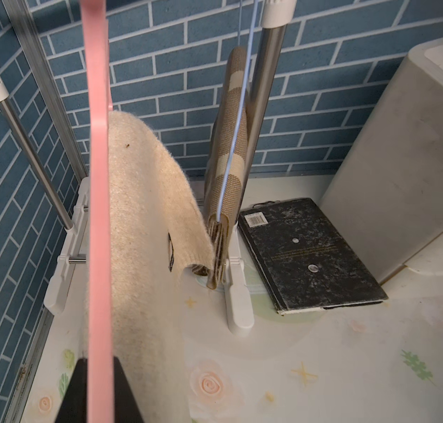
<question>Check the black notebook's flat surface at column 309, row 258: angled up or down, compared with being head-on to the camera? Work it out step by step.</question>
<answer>Normal (right, down, forward): x=0.11, y=-0.66, z=-0.74
Result: Up</answer>
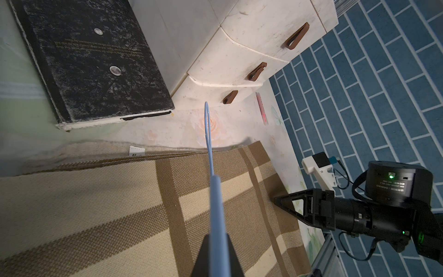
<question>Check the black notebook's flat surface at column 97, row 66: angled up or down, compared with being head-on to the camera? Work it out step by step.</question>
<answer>Normal (right, down, forward): x=0.66, y=-0.35, z=-0.66
Result: Up</answer>
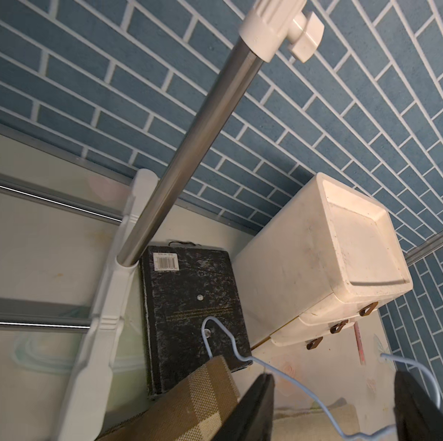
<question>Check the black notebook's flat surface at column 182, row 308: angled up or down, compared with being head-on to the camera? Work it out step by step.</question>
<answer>Normal (right, down, forward): x=0.47, y=-0.55, z=-0.69
Result: Up</answer>
